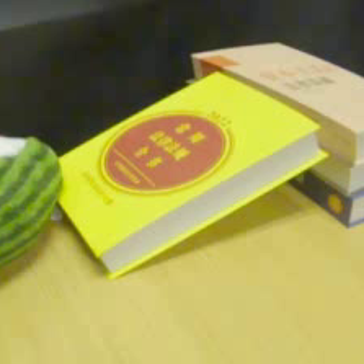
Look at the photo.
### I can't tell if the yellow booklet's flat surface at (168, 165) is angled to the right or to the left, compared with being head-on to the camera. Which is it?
Left.

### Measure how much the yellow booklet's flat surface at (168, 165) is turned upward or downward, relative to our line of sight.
49 degrees up.

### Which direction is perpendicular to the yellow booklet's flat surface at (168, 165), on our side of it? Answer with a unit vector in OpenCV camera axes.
x=-0.25, y=-0.71, z=-0.66

